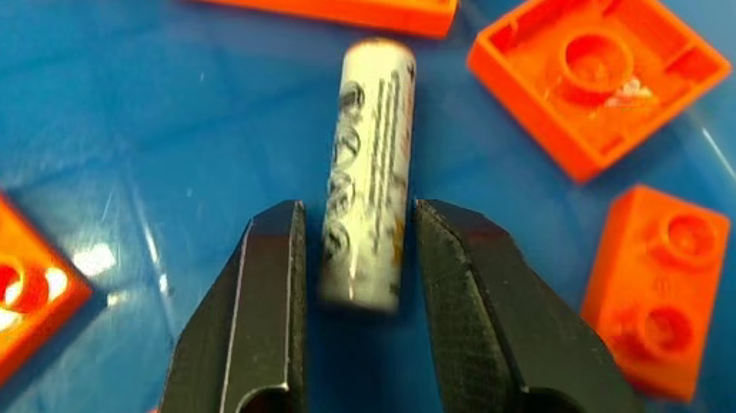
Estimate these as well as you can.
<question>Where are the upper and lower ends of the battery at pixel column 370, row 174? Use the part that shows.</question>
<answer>column 385, row 39 and column 355, row 309</answer>
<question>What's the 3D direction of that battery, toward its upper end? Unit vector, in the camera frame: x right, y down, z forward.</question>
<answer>[0.11, -0.94, 0.31]</answer>
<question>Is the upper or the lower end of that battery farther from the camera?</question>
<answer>the upper end</answer>
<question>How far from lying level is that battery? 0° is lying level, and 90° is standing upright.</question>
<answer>1 degree</answer>
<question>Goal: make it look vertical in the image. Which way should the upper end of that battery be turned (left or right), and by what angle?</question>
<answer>turn it 6 degrees left</answer>
